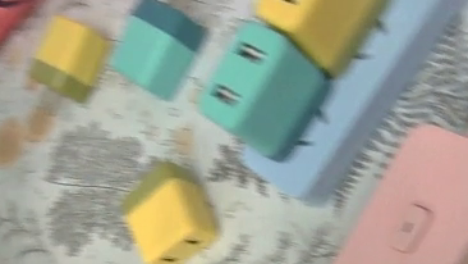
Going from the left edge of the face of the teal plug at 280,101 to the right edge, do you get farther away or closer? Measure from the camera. Farther away
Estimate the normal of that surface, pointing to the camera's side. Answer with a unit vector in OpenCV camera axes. x=0.64, y=0.36, z=-0.68
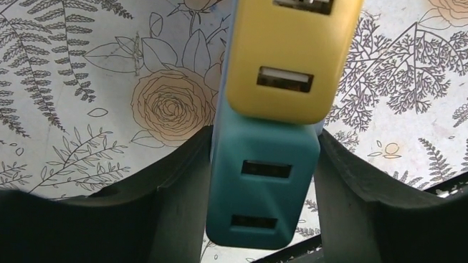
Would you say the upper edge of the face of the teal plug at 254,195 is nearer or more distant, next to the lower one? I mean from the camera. Nearer
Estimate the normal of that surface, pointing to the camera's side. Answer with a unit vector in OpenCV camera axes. x=-0.05, y=0.52, z=-0.85
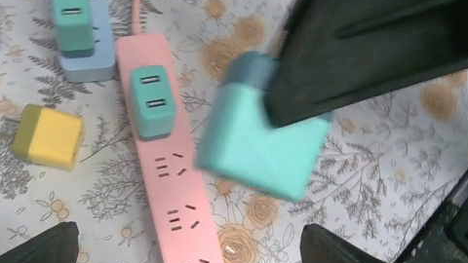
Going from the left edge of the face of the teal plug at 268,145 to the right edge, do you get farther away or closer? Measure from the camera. Farther away
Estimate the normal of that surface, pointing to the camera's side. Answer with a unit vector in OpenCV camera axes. x=0.30, y=-0.01, z=-0.95
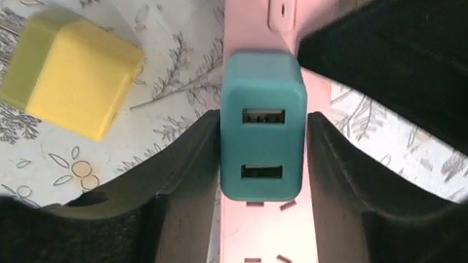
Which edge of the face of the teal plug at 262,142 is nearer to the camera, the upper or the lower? Upper
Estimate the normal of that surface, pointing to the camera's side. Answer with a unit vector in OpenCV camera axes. x=-0.05, y=0.28, z=-0.96
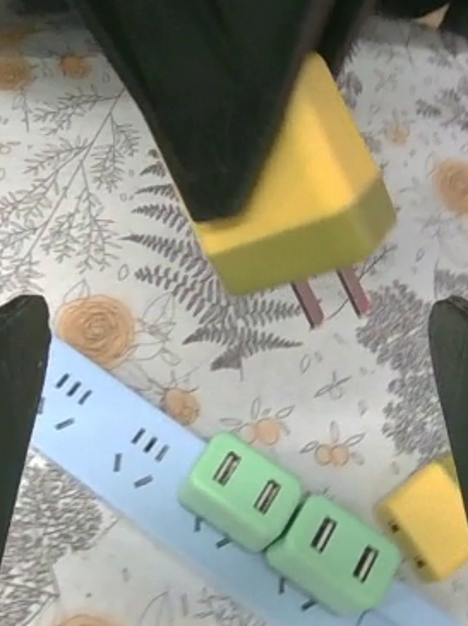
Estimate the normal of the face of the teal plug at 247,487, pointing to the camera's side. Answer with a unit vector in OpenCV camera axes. x=0.15, y=-0.37, z=-0.92
